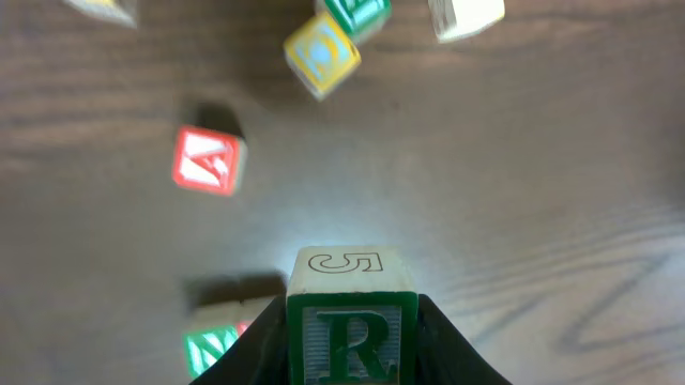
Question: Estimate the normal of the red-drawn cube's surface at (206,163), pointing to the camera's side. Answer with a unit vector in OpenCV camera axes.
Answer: (0.15, 0.15, -0.98)

